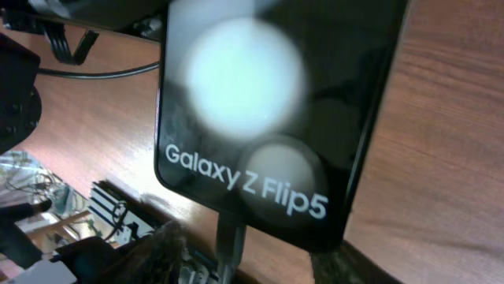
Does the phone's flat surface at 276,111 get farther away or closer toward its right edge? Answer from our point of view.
Closer

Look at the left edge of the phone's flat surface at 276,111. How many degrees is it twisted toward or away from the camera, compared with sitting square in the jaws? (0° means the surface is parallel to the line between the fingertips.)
Away by 26°

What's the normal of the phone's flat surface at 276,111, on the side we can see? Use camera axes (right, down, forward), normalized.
(-0.44, 0.13, -0.89)

